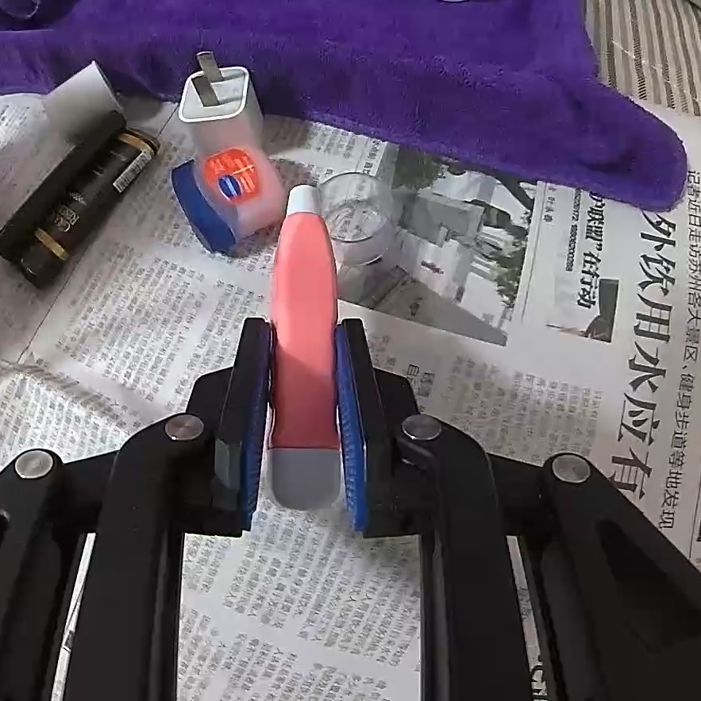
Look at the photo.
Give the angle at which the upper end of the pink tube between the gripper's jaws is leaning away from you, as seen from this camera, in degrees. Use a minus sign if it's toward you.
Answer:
24
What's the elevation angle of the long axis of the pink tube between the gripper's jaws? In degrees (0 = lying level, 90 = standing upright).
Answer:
6 degrees
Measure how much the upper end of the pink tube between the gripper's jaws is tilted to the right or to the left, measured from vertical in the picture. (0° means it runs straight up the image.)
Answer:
0 degrees
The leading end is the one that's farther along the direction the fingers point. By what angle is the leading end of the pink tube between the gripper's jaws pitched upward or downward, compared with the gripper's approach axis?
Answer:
37 degrees upward
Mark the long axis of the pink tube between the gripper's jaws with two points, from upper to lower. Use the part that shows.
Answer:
(305, 185) and (304, 510)
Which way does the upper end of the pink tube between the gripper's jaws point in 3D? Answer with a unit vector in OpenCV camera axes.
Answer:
(-0.04, -0.93, 0.36)
